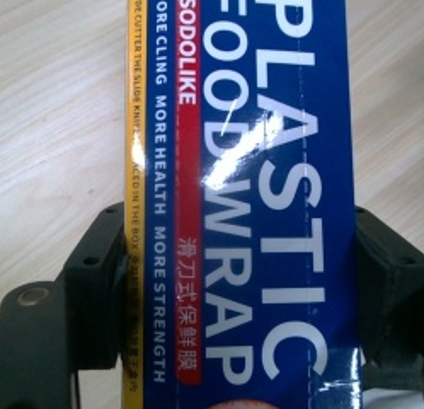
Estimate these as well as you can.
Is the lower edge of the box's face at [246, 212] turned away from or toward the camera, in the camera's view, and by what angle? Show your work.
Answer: Normal (right, down, forward): x=0.11, y=-0.11, z=-0.99
Result: 5 deg toward the camera.
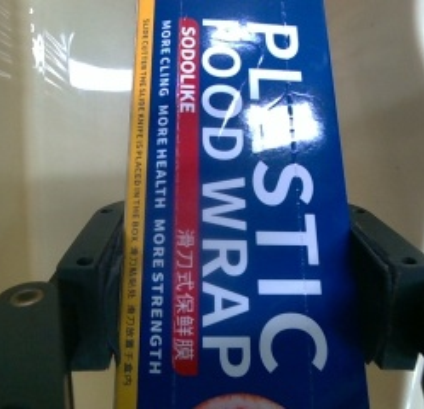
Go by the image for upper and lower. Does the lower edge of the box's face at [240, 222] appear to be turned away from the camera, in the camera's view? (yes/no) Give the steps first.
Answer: Normal (right, down, forward): x=0.10, y=-0.24, z=-0.96
Result: No.
